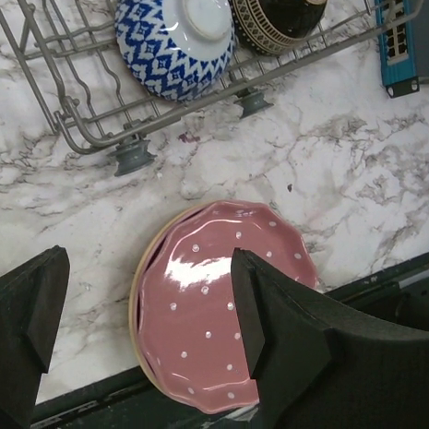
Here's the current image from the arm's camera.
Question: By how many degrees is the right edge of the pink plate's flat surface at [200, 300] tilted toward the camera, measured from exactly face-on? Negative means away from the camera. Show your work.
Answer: Normal (right, down, forward): [0.52, 0.03, -0.86]
Result: -30

